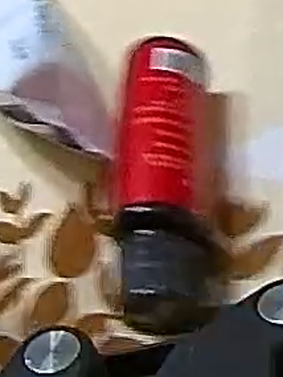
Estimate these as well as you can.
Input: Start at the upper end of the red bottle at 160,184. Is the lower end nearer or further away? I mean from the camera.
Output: nearer
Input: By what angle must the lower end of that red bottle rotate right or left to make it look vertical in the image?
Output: turn it left by 1°
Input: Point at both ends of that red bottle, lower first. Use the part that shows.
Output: 168,332 and 163,36
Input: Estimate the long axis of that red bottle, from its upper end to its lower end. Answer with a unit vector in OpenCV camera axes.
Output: [-0.03, 0.85, -0.53]
